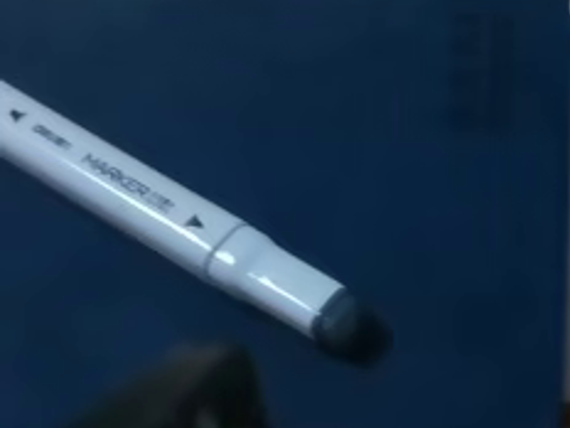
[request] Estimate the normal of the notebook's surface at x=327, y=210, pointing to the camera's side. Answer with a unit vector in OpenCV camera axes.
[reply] x=-0.20, y=-0.52, z=-0.83
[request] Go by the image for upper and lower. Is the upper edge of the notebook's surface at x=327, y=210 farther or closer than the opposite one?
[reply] Farther.
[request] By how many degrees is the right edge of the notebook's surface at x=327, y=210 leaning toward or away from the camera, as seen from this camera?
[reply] Toward by 12 degrees.
